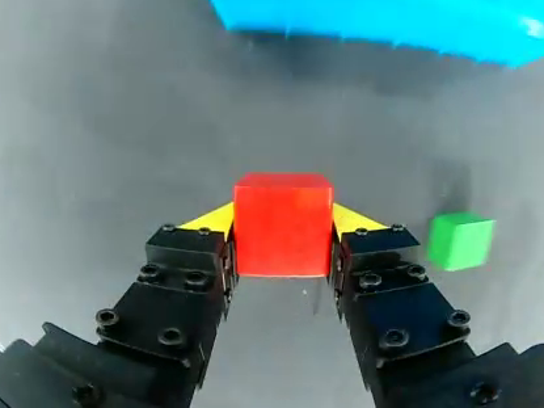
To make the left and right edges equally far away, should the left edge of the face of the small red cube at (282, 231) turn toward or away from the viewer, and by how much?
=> turn it toward the viewer by 1°
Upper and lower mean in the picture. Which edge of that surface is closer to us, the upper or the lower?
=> upper
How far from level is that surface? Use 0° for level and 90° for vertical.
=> 1°
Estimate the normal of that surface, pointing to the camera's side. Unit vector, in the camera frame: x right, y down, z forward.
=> (-0.06, 0.24, -0.97)
